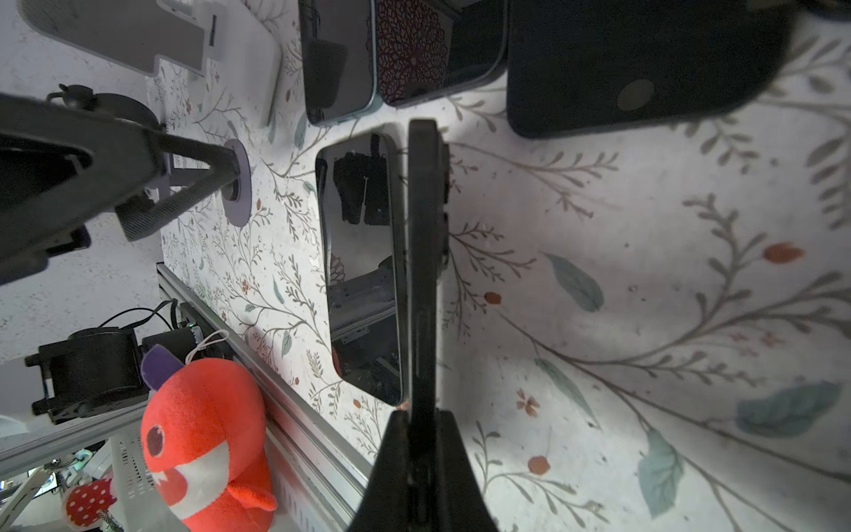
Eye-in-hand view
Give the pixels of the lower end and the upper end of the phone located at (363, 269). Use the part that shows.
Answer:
(370, 408) and (356, 132)
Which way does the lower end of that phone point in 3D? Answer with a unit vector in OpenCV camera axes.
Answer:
[0.03, 0.99, 0.16]
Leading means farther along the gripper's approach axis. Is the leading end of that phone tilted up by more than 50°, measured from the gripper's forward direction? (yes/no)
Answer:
yes
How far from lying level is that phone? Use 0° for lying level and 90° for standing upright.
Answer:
0°
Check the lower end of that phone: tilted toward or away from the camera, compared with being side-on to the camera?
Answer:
away from the camera
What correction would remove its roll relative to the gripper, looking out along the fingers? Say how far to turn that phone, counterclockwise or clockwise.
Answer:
turn it clockwise by 2°
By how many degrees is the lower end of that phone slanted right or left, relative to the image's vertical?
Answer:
right by 3°
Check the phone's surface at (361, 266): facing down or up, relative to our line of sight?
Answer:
down
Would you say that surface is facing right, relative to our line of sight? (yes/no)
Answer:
no
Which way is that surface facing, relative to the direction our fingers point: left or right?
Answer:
left
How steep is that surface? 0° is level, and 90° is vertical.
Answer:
1°
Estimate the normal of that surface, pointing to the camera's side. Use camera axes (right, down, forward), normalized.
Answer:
[-0.63, 0.14, -0.76]
